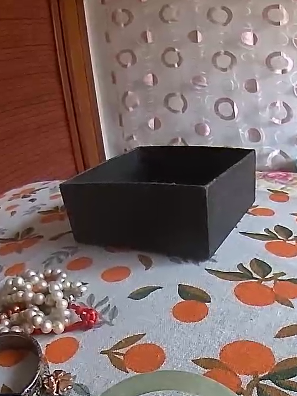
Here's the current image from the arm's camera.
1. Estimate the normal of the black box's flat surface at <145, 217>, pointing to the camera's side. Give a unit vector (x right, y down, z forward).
[-0.49, 0.36, -0.79]
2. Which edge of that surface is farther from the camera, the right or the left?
left
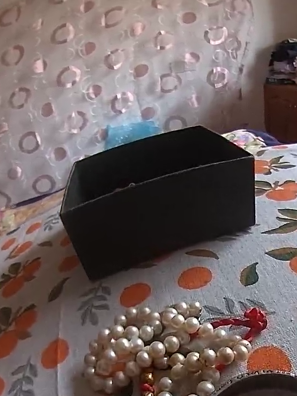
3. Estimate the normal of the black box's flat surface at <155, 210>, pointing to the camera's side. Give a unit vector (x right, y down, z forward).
[0.16, 0.38, -0.91]
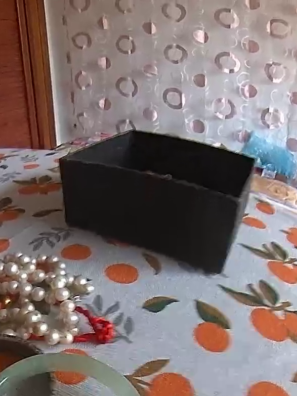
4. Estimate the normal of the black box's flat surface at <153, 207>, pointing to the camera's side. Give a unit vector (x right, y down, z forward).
[-0.39, 0.36, -0.85]
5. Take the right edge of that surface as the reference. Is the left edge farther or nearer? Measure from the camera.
farther
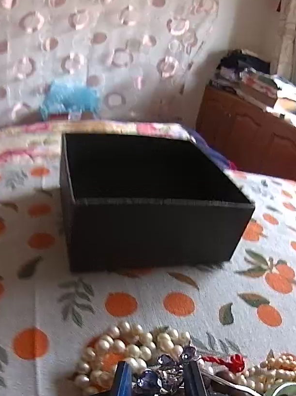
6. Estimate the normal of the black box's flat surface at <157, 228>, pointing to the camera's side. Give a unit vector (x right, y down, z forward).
[0.28, 0.54, -0.80]
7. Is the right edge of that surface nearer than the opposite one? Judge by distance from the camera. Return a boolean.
false
